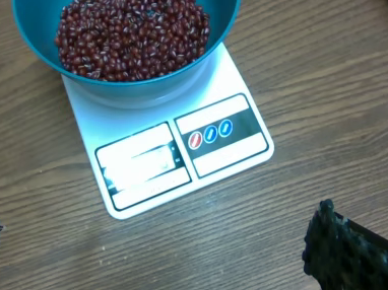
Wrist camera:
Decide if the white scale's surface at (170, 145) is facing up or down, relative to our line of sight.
up
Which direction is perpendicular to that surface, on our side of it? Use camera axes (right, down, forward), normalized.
(0.13, -0.15, -0.98)
